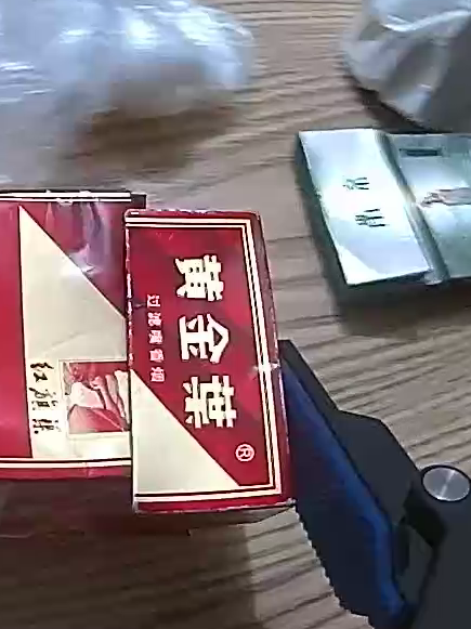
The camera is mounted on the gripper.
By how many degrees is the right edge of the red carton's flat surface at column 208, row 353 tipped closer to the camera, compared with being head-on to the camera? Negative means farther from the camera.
-17
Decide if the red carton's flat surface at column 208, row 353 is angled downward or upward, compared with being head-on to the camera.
Upward
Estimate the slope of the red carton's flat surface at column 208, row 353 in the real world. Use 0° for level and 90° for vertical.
4°
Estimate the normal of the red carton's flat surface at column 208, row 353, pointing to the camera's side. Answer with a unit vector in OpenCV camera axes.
(0.30, -0.39, -0.87)
